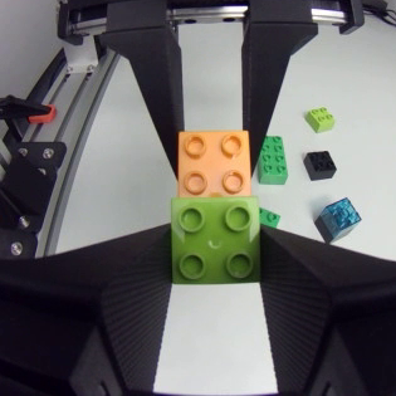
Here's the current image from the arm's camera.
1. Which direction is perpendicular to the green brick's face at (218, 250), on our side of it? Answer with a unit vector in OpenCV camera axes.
[-0.08, -0.05, -1.00]
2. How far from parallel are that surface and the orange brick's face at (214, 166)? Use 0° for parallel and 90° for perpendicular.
5°
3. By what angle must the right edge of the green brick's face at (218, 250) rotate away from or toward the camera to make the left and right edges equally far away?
0°
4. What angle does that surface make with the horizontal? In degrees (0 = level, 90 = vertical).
29°
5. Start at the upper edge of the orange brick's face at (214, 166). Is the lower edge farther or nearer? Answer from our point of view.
nearer
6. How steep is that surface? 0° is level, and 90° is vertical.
24°
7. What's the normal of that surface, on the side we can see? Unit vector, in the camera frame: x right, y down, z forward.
[-0.02, -0.13, -0.99]
